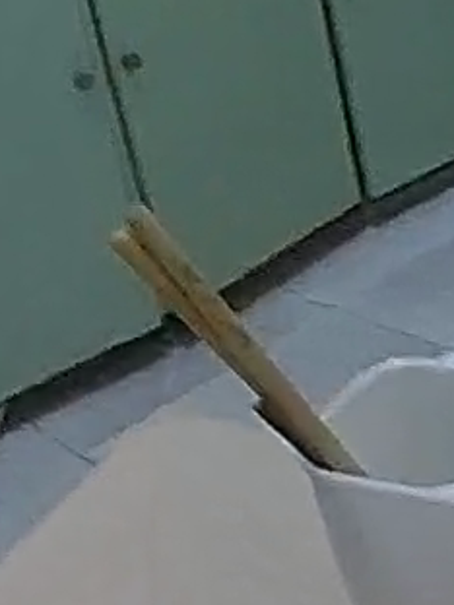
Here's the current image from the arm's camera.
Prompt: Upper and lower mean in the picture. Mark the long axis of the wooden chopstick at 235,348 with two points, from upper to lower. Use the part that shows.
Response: 122,219 and 350,477

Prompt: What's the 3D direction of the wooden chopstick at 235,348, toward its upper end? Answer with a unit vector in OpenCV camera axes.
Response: x=-0.62, y=-0.71, z=-0.34

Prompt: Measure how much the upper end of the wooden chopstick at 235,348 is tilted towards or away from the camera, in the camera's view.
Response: towards the camera by 22°

